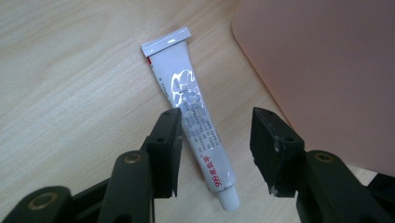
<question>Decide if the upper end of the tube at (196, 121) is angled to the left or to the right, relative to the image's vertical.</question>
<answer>left</answer>
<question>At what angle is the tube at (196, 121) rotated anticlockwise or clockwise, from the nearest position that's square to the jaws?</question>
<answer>anticlockwise by 25 deg</answer>
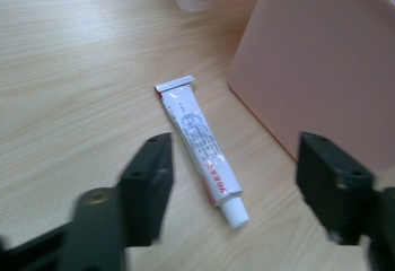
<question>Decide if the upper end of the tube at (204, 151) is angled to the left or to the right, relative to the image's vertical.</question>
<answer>left</answer>
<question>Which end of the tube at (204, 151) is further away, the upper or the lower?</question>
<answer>upper</answer>
